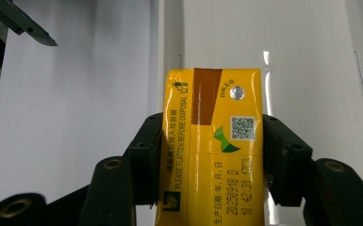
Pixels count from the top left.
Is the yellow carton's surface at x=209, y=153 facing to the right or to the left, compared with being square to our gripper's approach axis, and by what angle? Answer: 6° left
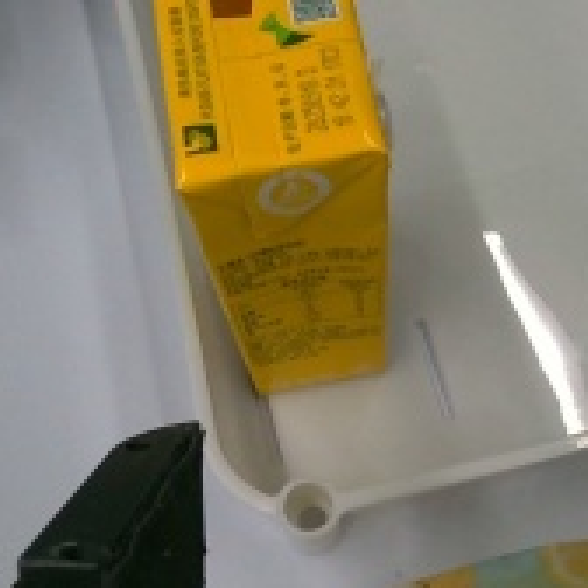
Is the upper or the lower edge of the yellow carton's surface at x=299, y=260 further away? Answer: Lower
